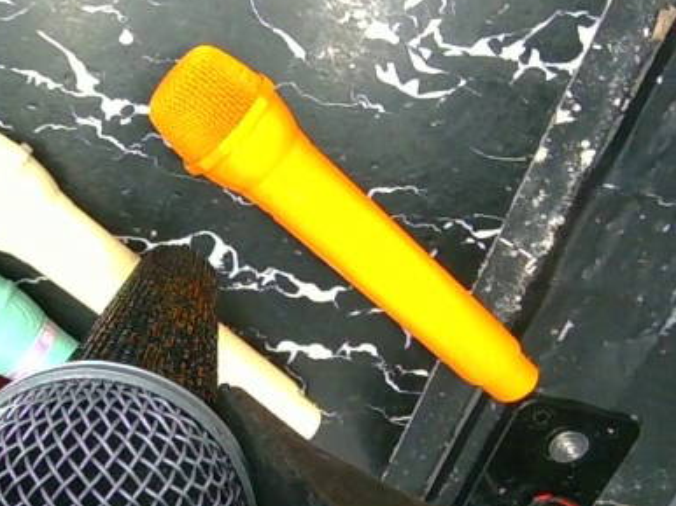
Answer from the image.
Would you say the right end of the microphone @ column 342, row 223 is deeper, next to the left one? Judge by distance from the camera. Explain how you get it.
Ends: right column 529, row 392; left column 170, row 70
Axis, left to right (right, down, forward): [0.64, 0.59, 0.49]
Result: yes
